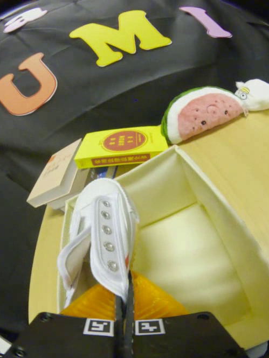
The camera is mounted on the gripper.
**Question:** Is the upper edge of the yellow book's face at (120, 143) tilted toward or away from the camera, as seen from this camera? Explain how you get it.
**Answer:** Normal (right, down, forward): x=-0.10, y=-0.67, z=-0.73
Result: away from the camera

